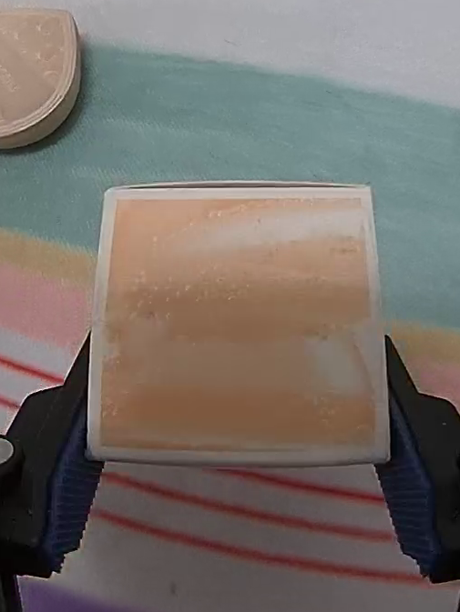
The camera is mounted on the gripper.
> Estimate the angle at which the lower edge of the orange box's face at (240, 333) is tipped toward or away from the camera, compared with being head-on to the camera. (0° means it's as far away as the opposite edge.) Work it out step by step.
Normal (right, down, forward): x=-0.06, y=-0.21, z=-0.98
Result: Toward the camera by 9°
